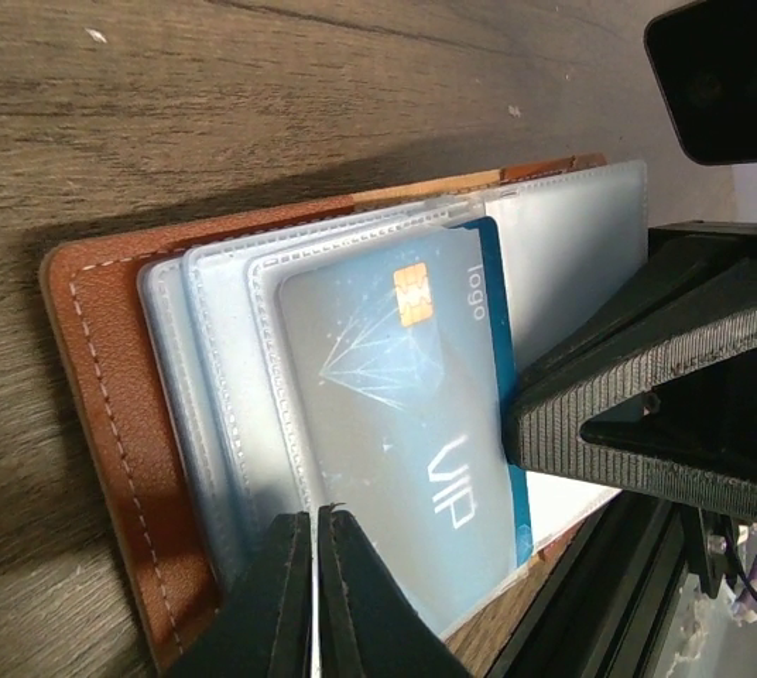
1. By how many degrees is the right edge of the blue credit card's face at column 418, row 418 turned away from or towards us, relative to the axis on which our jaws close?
35° away from us
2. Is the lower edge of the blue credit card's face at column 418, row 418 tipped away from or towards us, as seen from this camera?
Away from us
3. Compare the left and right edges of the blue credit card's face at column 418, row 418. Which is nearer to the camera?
The left edge
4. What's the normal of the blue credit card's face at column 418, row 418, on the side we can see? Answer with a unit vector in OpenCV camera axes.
(0.66, 0.08, -0.74)
